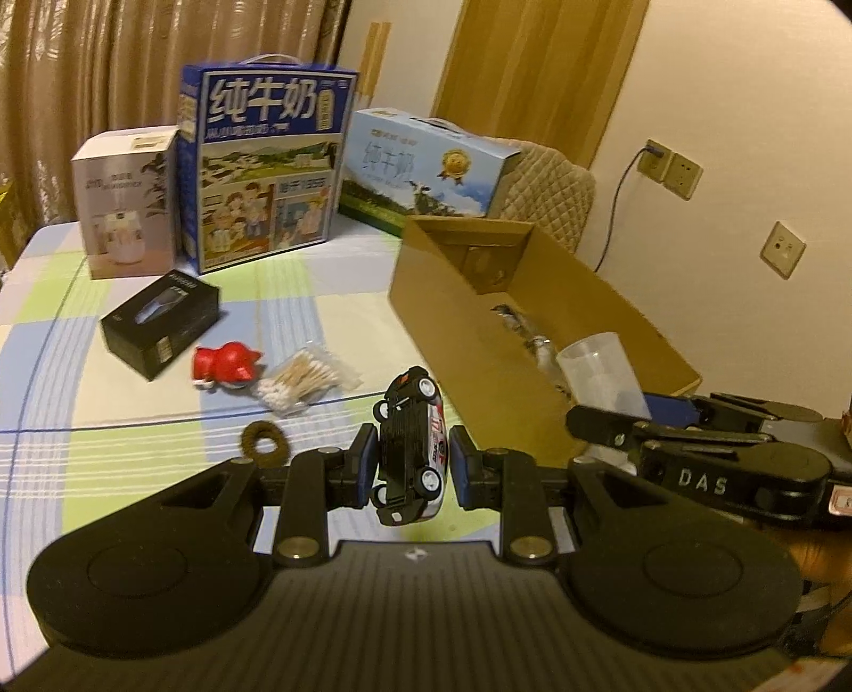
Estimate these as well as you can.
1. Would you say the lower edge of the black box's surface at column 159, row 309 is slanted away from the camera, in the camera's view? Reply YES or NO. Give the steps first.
Normal (right, down, forward): x=0.29, y=-0.71, z=-0.64
Result: NO
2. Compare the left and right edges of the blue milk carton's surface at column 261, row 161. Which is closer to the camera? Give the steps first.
Normal (right, down, forward): x=0.69, y=0.60, z=-0.41
Result: Left
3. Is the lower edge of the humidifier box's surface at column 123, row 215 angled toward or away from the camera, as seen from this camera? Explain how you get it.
Normal (right, down, forward): x=0.37, y=0.68, z=-0.63
Result: Away
